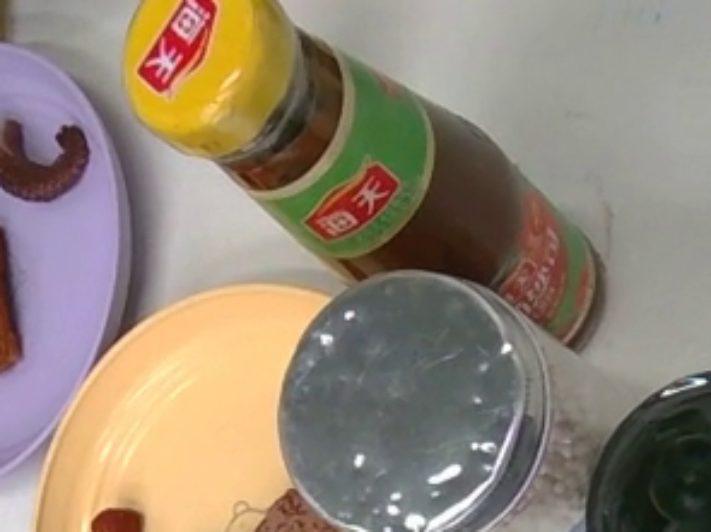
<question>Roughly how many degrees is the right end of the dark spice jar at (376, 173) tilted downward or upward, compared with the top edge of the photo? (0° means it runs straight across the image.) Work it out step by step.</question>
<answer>Ends: right (611, 295); left (124, 43)
Result: 27 degrees down</answer>
